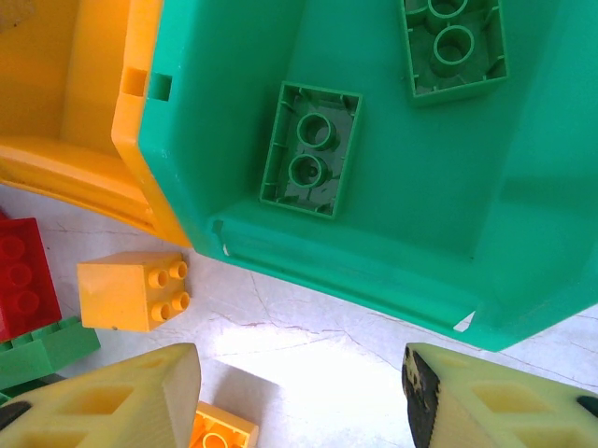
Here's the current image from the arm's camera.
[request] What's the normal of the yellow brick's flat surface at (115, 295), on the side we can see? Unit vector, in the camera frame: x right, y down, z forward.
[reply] x=-0.25, y=0.09, z=-0.96
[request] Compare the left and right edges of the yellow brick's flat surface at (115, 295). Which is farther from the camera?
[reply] left
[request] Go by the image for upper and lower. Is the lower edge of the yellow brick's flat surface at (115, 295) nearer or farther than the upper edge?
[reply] farther
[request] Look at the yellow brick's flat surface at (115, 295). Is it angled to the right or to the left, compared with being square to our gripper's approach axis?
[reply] left
